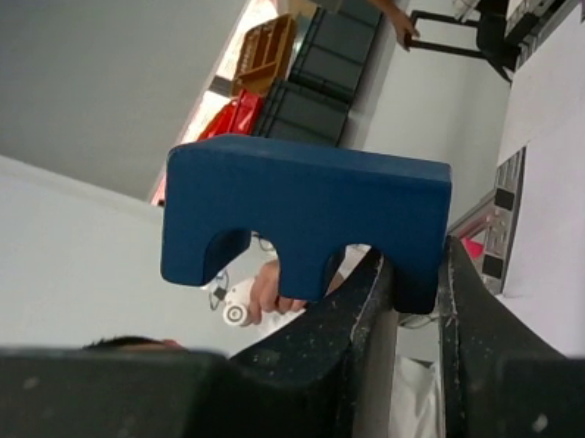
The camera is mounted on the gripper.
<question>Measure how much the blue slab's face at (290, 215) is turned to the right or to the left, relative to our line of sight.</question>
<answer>15° left</answer>
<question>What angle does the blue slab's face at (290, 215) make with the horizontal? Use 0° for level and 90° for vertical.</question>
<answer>81°</answer>
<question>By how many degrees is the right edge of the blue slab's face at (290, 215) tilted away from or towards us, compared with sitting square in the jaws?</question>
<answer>1° away</answer>
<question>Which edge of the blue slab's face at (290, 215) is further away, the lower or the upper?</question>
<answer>lower</answer>
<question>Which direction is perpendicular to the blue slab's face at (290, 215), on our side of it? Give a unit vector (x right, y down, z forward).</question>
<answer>x=-0.24, y=0.30, z=-0.92</answer>
